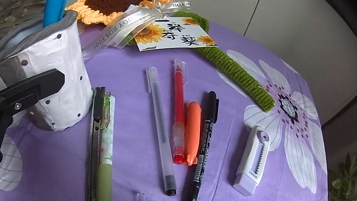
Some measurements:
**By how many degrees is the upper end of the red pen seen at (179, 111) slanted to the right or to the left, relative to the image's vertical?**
0°.

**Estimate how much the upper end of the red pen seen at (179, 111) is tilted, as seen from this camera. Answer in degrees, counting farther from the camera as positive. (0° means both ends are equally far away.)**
44

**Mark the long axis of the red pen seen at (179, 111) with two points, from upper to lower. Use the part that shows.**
(178, 60) and (177, 164)

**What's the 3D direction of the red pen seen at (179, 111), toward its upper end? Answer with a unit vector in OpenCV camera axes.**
(0.01, -0.73, 0.69)

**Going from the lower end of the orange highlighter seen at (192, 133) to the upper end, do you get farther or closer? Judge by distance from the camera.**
Farther.

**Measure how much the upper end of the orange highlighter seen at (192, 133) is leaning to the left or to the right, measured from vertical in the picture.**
Right by 5°.

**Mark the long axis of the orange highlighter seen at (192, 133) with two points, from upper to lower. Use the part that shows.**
(194, 101) and (189, 165)

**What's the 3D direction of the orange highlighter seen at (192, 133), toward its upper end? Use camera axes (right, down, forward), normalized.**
(0.10, -0.74, 0.66)

